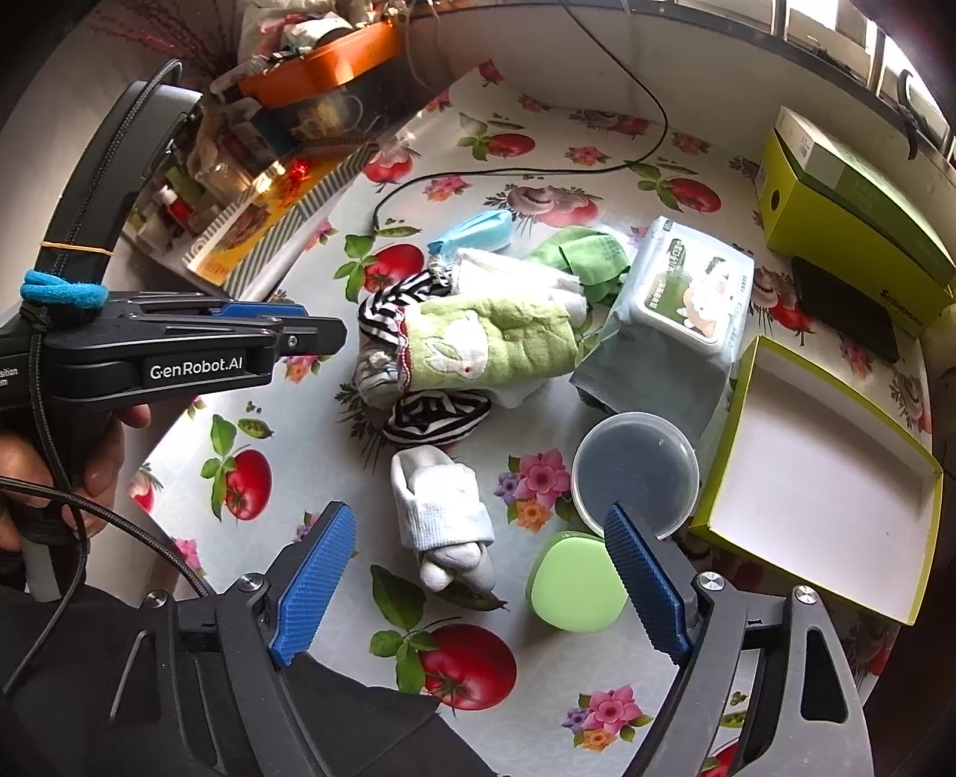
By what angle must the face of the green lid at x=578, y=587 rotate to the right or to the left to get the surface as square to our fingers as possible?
Turn it 15 deg right.
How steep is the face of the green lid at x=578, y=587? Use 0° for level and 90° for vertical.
1 deg.
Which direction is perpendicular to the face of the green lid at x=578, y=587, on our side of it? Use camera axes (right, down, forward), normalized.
(-0.20, -0.40, -0.89)
